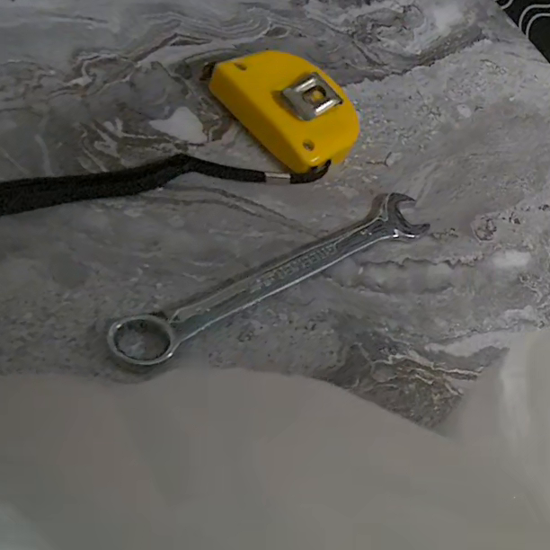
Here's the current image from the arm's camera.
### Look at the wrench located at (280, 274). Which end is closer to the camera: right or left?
left

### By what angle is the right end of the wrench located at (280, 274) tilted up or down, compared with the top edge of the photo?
26 degrees up

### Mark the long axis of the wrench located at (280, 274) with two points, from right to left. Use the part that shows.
(418, 207) and (113, 356)

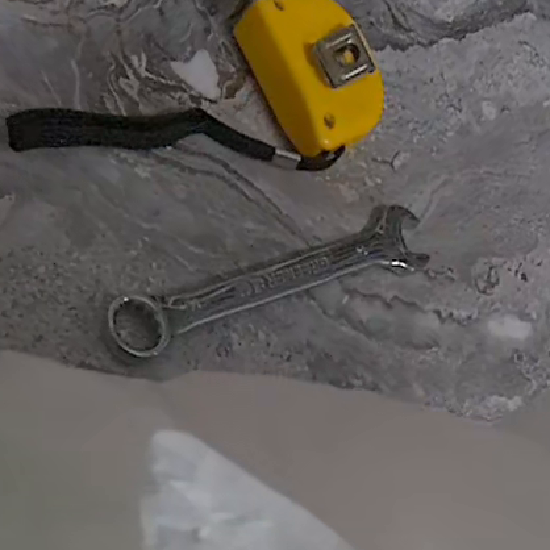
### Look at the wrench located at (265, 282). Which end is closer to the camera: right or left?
left

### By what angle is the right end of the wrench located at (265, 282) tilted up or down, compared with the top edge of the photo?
18 degrees up

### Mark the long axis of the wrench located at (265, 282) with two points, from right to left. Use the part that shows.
(423, 230) and (109, 334)

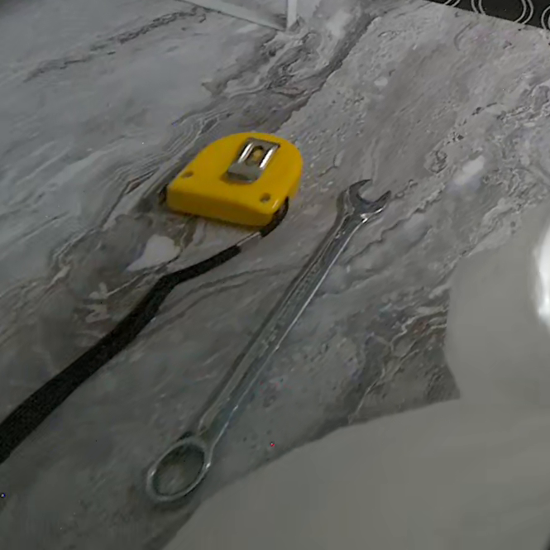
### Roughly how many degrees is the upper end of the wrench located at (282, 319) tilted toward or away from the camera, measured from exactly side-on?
27 degrees away

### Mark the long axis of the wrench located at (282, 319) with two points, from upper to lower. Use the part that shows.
(374, 185) and (156, 502)

